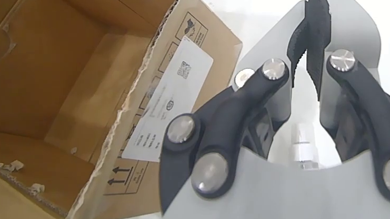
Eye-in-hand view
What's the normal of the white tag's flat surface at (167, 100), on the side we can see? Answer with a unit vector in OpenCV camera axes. x=0.80, y=0.30, z=-0.53
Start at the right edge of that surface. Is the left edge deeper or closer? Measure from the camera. closer
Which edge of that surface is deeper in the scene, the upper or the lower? lower
